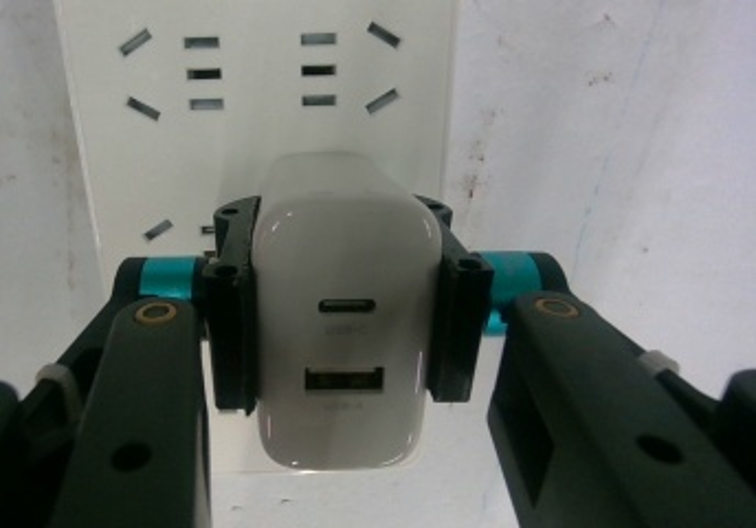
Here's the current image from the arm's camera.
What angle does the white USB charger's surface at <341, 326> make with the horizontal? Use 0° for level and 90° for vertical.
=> 1°
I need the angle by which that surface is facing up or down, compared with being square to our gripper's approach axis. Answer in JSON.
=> {"direction": "down", "degrees": 1}
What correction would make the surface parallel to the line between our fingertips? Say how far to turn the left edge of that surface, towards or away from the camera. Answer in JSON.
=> {"turn": "none", "degrees": 0}
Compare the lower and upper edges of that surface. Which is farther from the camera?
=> Lower
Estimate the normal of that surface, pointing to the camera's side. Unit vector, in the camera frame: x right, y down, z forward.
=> [0.17, 0.33, -0.93]
